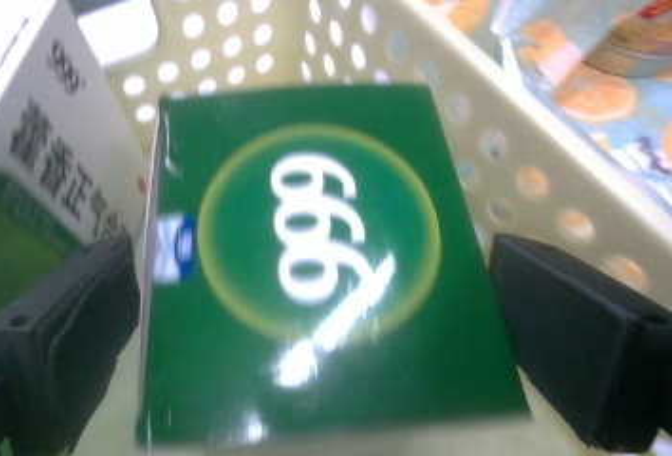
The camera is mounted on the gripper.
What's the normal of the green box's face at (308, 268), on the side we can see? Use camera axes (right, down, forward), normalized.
(0.17, -0.37, -0.91)
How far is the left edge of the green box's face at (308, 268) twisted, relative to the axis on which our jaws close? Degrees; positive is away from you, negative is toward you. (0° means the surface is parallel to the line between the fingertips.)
-1
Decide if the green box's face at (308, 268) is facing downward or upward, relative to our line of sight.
Upward.
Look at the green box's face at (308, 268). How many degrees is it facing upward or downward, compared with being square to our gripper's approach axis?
39° upward.
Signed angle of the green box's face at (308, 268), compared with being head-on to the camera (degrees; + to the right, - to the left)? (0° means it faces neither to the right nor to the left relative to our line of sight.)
7
